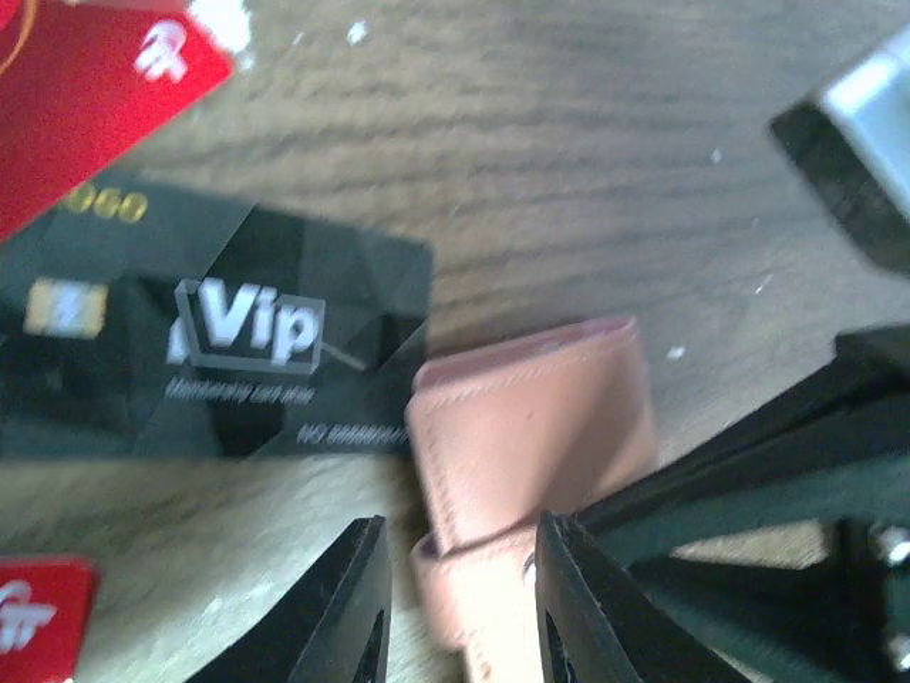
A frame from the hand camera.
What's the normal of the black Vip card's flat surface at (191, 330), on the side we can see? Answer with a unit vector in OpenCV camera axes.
x=0.54, y=0.00, z=-0.84
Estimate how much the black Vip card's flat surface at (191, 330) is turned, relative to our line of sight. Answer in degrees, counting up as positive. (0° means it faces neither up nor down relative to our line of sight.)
1
